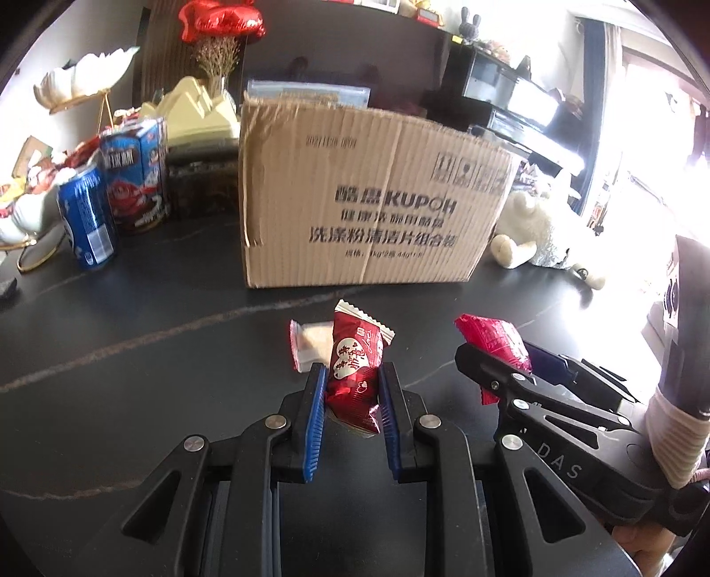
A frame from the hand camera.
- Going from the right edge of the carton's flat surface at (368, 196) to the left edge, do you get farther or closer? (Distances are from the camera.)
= closer
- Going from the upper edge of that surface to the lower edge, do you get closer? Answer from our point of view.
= nope
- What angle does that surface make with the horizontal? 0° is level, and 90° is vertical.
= 89 degrees
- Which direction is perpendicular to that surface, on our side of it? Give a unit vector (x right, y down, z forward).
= (0.24, 0.66, -0.71)
